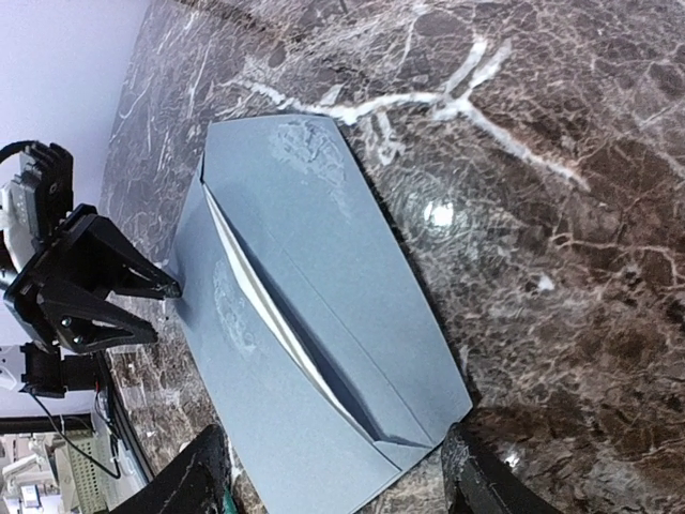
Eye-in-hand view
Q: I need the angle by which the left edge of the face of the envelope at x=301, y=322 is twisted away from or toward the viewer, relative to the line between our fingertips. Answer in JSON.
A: {"direction": "away", "degrees": 44}
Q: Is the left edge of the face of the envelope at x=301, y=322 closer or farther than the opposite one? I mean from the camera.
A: Farther.
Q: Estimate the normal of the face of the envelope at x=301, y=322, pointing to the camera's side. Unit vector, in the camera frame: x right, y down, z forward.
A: [-0.69, -0.07, -0.72]
